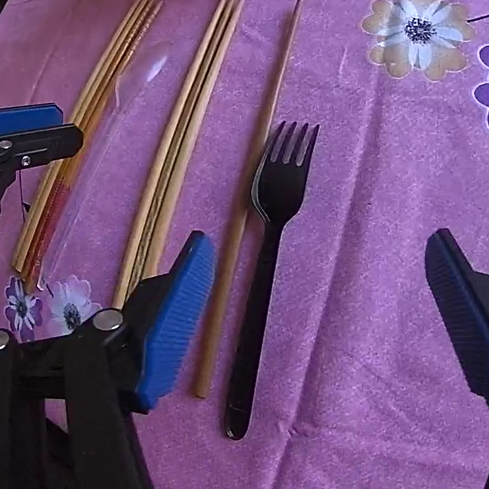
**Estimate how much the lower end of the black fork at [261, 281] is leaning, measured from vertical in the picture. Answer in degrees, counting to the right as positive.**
-11

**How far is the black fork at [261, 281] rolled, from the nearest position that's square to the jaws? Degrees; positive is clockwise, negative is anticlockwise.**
12

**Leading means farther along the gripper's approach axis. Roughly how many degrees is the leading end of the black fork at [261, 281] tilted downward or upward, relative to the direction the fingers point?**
62 degrees upward

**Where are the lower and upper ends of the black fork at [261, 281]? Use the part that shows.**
[232, 440] and [293, 120]

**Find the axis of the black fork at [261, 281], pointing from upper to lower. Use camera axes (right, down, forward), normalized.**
[-0.20, 0.98, 0.06]

